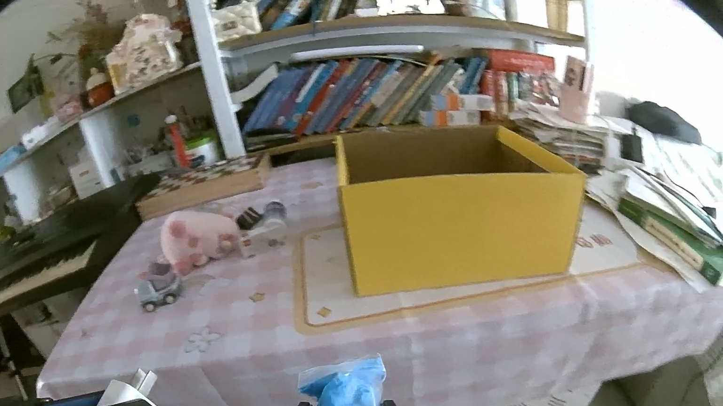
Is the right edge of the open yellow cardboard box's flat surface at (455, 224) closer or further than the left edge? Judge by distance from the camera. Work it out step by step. Normal (right, down, forward): x=0.08, y=0.39, z=-0.92
Result: further
